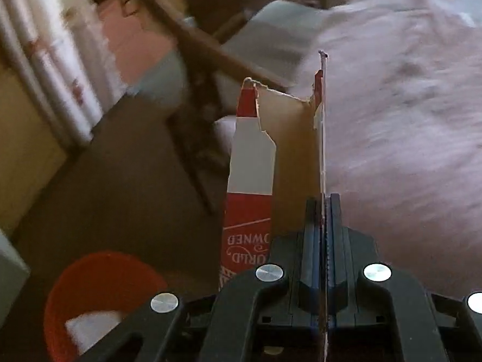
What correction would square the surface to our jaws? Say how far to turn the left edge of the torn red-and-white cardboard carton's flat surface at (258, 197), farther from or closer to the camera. Turn it 4 deg closer to the camera
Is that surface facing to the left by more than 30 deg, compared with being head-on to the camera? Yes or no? No
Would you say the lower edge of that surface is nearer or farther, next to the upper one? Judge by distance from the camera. Nearer
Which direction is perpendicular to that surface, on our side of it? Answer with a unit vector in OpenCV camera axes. x=-0.29, y=-0.20, z=-0.93
